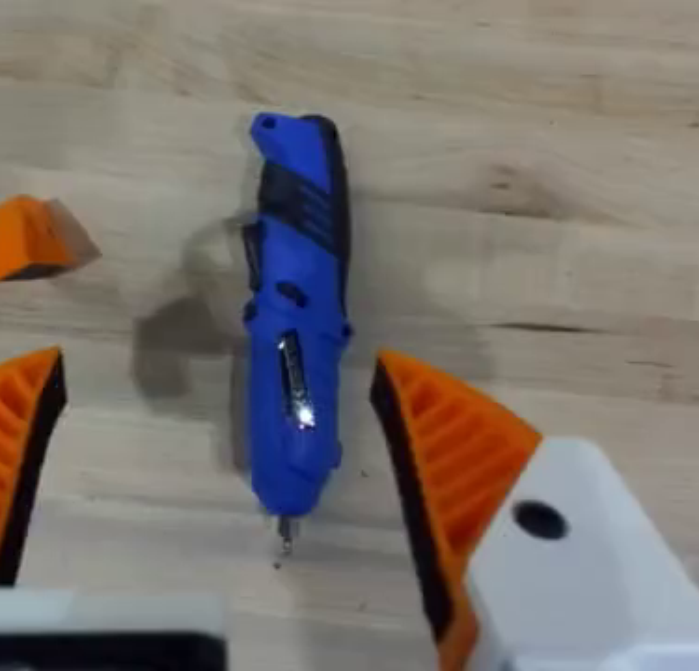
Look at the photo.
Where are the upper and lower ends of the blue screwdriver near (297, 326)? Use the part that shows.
(309, 112) and (285, 539)

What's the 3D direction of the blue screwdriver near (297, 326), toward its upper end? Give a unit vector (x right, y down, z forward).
[0.06, -1.00, -0.05]

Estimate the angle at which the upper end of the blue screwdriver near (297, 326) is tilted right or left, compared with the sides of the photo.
Right by 3 deg

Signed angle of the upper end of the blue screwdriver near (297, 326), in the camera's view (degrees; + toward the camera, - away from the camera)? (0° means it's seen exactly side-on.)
3

